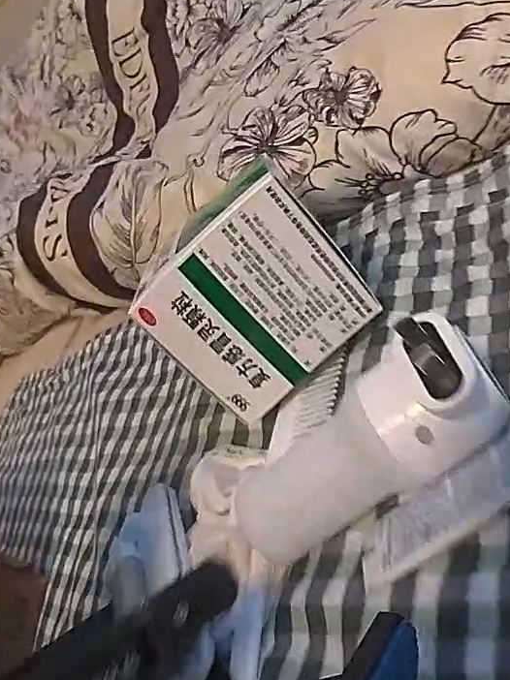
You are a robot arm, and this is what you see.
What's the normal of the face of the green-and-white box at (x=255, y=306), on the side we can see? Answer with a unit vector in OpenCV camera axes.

[0.08, 0.40, -0.91]

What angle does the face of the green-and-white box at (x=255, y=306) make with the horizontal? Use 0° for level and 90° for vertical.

82°

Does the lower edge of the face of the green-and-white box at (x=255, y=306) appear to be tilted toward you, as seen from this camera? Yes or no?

no

